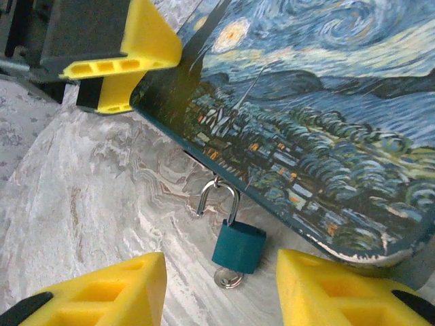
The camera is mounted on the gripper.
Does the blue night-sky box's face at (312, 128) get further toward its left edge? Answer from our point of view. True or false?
True
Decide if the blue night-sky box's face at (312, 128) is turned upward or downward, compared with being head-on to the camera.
Up
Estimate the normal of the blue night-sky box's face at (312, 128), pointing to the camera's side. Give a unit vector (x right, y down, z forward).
[-0.52, -0.40, -0.76]
